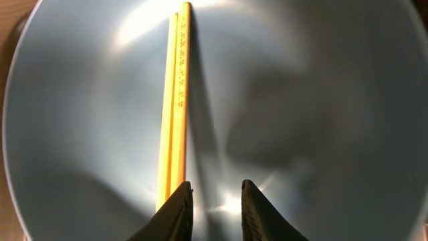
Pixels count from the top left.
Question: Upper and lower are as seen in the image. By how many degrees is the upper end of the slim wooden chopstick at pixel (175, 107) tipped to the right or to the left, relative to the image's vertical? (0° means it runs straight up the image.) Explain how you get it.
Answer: Ends: upper (181, 1); lower (170, 210)
Result: 3 deg right

